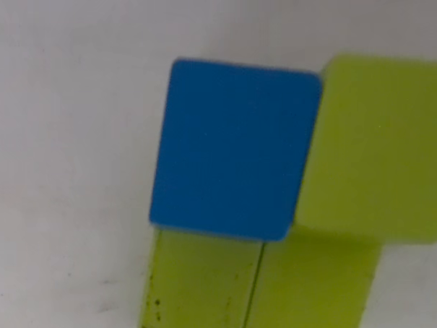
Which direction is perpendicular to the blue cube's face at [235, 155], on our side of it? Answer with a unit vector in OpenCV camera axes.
x=0.09, y=-0.14, z=-0.98
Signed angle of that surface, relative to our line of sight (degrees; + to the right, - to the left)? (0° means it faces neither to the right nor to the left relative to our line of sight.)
7
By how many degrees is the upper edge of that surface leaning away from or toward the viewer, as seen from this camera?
Away from the viewer by 9°.
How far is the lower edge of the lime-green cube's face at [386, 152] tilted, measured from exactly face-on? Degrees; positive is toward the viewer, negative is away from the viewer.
8
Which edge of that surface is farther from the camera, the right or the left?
The right edge.
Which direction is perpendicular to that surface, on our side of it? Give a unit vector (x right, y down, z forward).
x=0.10, y=-0.15, z=-0.98
